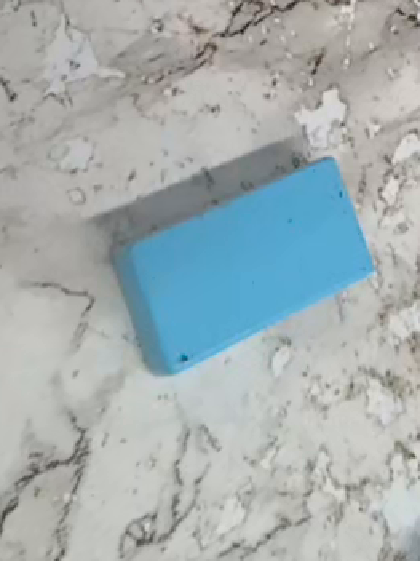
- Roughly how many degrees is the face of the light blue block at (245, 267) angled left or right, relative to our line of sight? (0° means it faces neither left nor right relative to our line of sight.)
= 23° right
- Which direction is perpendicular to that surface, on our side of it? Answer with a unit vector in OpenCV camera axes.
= [0.35, -0.06, -0.93]
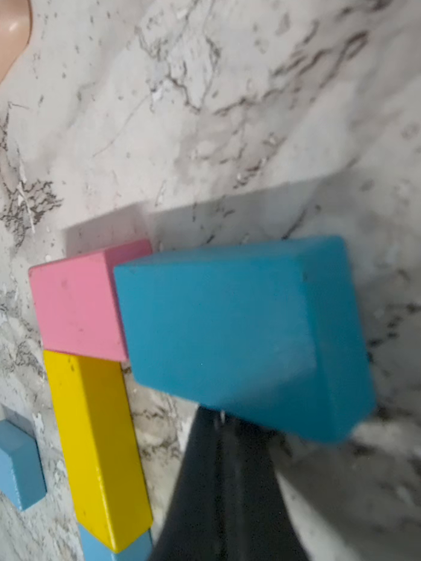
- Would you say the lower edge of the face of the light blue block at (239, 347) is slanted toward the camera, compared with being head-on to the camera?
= no
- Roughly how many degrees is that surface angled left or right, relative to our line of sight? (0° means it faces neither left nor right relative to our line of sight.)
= 43° left
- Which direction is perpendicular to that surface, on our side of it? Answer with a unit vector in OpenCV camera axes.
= [-0.68, 0.28, -0.68]
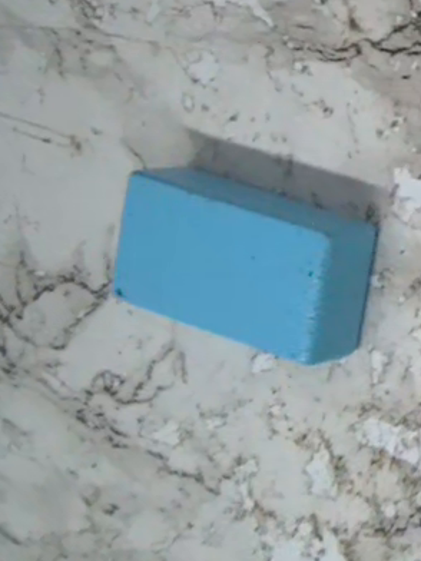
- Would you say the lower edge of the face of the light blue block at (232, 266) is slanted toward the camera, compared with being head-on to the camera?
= no
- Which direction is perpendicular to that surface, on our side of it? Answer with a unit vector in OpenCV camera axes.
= [-0.75, 0.12, -0.65]
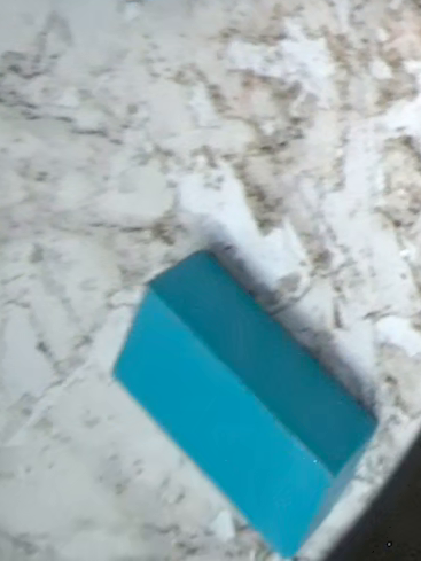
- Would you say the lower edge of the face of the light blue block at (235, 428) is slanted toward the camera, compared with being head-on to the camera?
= no
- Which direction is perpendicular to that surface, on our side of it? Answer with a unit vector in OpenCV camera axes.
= [-0.71, 0.43, -0.55]
